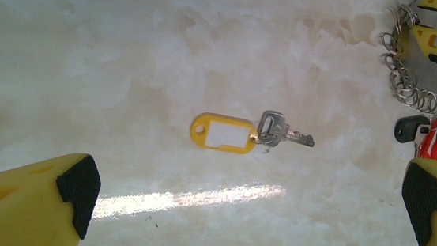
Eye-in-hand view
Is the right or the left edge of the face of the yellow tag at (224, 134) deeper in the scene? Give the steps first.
Normal (right, down, forward): x=0.34, y=0.22, z=-0.91
Result: right
